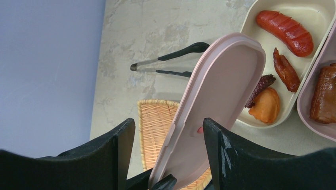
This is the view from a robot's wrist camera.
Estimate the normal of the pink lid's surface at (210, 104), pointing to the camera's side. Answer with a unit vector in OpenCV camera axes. x=0.59, y=0.45, z=-0.67
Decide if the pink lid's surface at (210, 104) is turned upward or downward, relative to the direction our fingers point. up
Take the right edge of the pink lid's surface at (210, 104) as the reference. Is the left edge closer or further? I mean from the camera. closer
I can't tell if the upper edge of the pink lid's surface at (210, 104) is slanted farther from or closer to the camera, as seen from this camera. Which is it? closer
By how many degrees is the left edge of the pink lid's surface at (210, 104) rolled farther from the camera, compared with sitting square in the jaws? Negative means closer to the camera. -37
